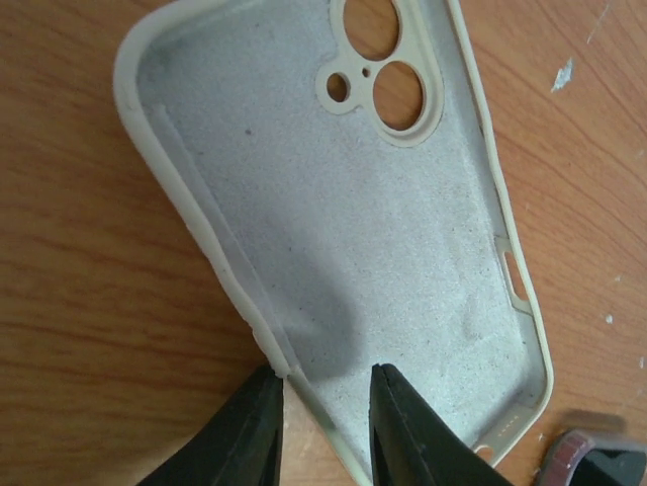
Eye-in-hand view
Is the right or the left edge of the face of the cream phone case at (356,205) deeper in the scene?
The right edge

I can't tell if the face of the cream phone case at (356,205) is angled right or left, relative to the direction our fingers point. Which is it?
Right

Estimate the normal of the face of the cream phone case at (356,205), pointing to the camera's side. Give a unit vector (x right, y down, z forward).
[0.48, 0.16, -0.86]

